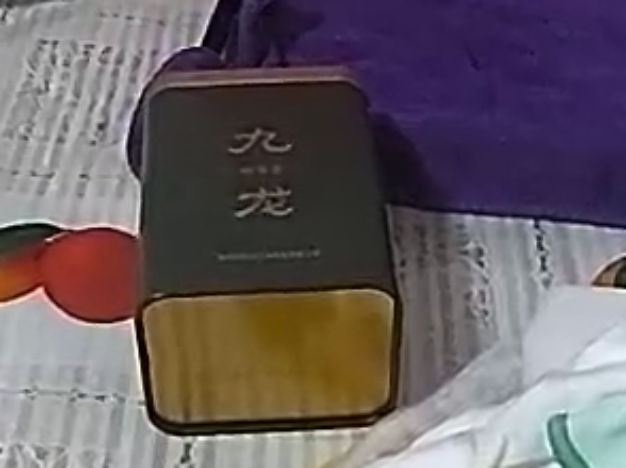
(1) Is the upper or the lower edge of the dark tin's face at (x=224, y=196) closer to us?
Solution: Lower.
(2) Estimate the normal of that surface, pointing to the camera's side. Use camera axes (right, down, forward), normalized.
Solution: (0.00, -0.75, -0.66)
